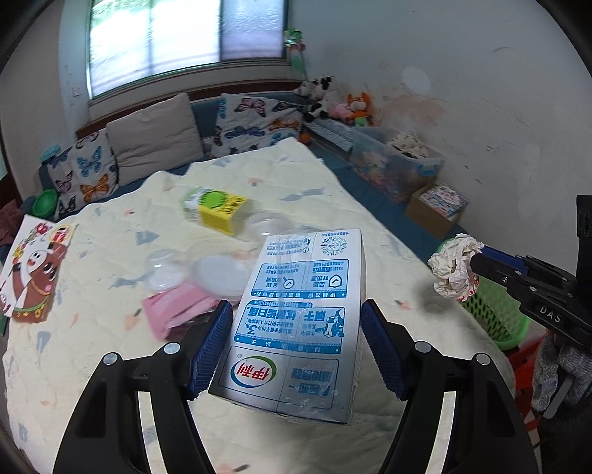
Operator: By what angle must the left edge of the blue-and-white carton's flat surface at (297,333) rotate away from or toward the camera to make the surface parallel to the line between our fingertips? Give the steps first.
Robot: Normal (right, down, forward): [-0.21, -0.72, -0.66]
Line between the fingertips: [1.00, 0.01, 0.02]
Result: turn it 13° toward the camera
